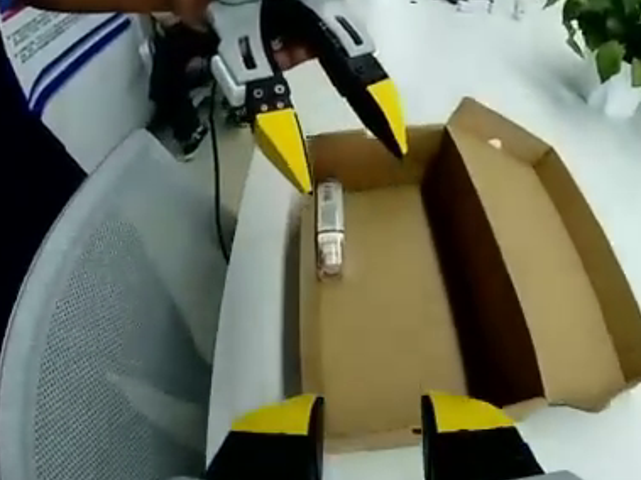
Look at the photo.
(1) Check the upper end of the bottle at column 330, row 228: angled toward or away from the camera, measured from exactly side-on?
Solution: Away
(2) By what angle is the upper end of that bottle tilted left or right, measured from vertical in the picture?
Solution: 0°
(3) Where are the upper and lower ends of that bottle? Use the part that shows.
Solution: column 330, row 180 and column 330, row 276
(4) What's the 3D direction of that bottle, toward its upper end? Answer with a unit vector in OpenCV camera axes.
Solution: x=0.01, y=-0.84, z=0.54
